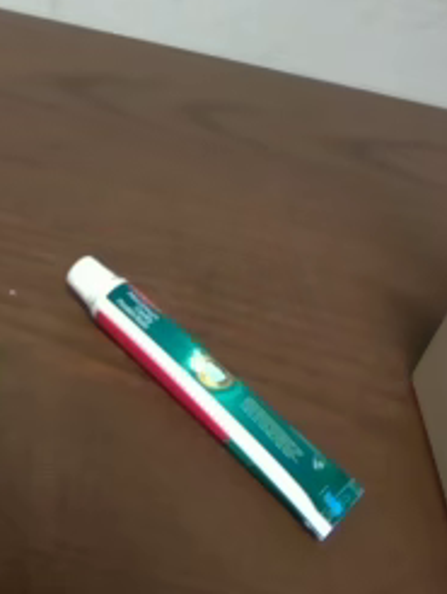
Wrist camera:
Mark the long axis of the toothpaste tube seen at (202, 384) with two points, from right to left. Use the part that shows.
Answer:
(343, 516) and (75, 264)
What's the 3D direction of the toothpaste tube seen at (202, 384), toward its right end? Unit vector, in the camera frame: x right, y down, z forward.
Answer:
x=0.74, y=0.63, z=-0.26
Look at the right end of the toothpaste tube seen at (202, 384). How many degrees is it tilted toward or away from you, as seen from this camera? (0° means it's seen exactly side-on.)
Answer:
Toward by 13 degrees
